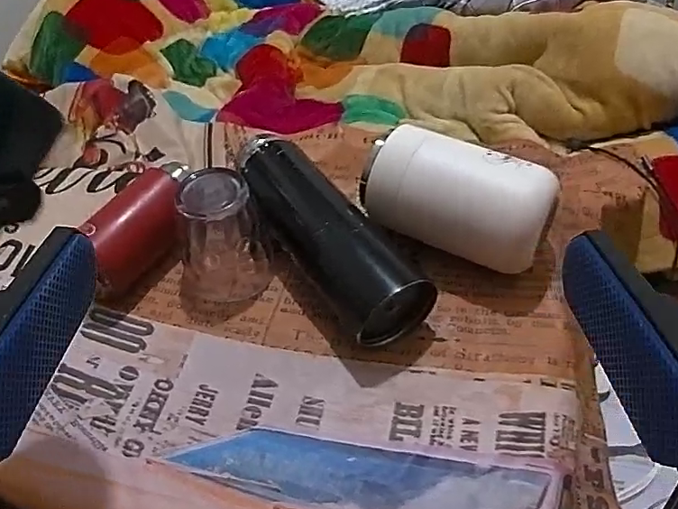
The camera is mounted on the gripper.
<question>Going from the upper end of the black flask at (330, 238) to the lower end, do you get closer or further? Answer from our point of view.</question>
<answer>closer</answer>
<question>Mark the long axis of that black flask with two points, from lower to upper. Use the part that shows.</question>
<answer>(413, 330) and (248, 144)</answer>
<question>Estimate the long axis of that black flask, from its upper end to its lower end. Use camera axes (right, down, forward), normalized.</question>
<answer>(0.54, 0.62, -0.57)</answer>
